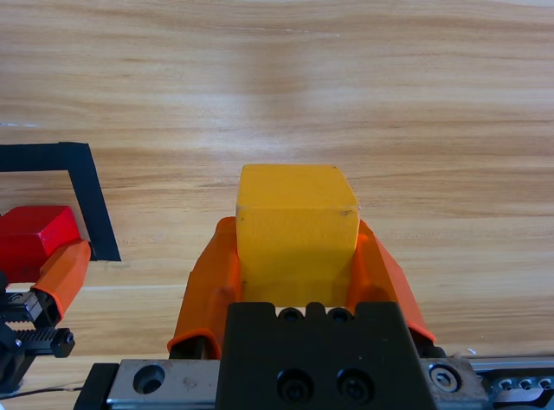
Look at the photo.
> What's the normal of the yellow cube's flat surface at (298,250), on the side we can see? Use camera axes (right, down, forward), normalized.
x=0.02, y=0.41, z=-0.91
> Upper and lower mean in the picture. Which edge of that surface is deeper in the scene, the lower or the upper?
Lower
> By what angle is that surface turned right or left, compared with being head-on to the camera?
Right by 5°
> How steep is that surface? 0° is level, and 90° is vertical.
5°
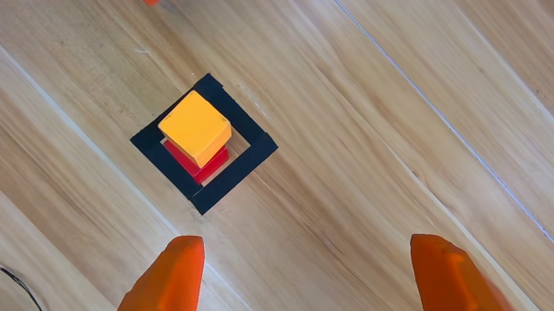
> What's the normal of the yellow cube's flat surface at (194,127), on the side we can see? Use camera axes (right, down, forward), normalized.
x=0.06, y=-0.25, z=-0.97
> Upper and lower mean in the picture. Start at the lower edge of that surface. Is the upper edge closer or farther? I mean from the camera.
Farther
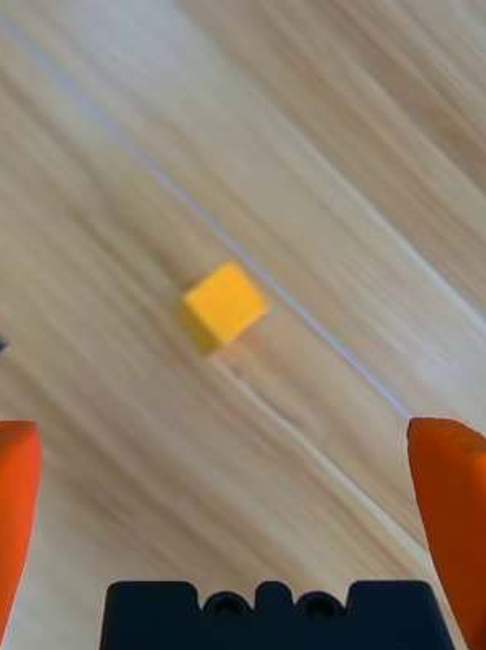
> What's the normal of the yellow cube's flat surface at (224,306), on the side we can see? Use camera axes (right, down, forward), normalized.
x=0.31, y=-0.23, z=-0.92
